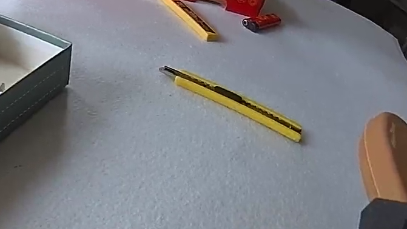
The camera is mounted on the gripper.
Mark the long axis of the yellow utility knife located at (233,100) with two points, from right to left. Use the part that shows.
(303,137) and (161,69)
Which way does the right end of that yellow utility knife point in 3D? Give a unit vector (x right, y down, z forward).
x=0.91, y=0.41, z=-0.04
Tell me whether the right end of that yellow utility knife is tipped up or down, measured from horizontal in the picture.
Down.
